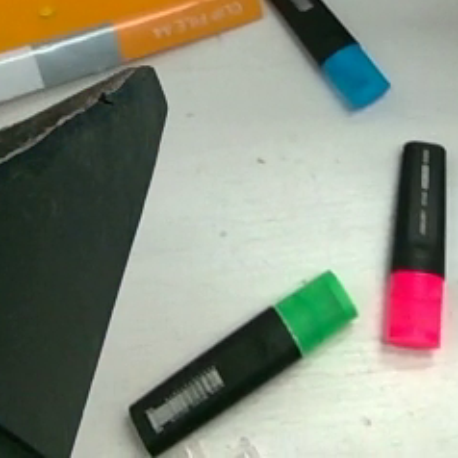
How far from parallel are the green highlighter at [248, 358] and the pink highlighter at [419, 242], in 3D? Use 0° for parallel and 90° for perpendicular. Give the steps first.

Ends: right [348, 292]; left [137, 431]
Axis, left to right (right, down, forward): (0.87, -0.48, 0.12)
Other ends: upper [426, 142]; lower [411, 349]
Other axis, lower to upper: (0.19, -0.92, 0.35)
Result: 50°

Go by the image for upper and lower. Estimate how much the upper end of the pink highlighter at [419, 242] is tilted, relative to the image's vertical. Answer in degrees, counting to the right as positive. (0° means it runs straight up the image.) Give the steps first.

Ends: upper [426, 142]; lower [411, 349]
Result: 4

